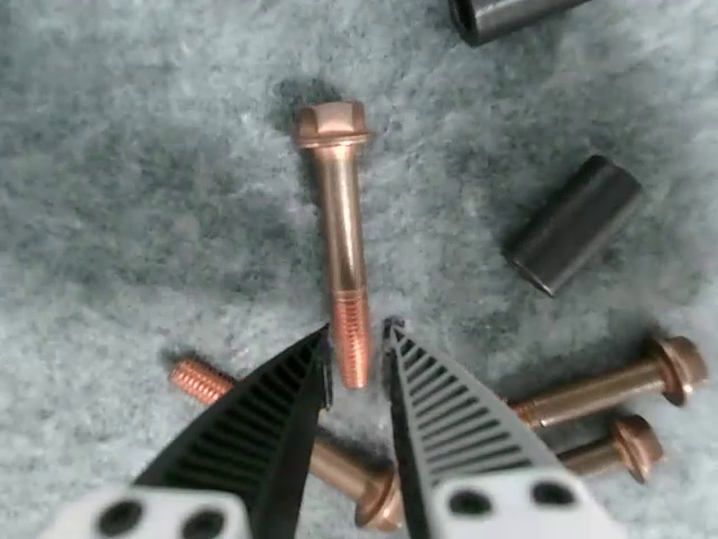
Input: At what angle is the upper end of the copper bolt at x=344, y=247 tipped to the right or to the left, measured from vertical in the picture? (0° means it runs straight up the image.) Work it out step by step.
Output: Ends: upper x=332, y=102; lower x=355, y=388
Result: 5° to the left.
